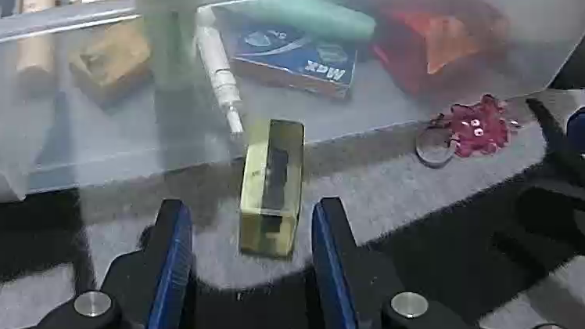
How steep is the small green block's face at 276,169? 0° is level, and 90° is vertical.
0°

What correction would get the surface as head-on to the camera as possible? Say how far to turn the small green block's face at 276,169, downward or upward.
turn it down by 33°

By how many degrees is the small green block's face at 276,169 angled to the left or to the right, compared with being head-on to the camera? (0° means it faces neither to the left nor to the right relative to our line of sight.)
right by 8°

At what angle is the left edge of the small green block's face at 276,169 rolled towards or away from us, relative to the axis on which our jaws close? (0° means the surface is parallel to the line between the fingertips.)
towards by 4°

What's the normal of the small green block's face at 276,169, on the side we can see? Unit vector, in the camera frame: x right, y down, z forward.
(0.15, -0.55, -0.82)

